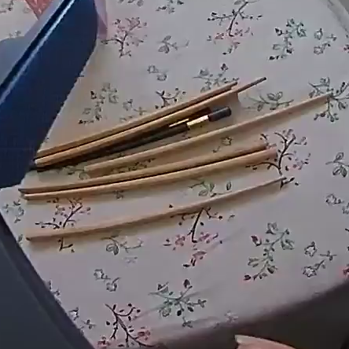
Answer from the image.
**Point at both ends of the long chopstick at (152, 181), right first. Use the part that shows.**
(277, 151) and (25, 197)

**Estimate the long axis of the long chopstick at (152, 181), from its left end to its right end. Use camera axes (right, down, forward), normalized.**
[0.95, -0.24, -0.21]

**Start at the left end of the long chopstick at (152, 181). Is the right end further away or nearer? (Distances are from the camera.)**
Nearer.

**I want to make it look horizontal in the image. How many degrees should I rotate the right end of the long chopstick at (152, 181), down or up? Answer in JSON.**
{"turn": "down", "degrees": 10}

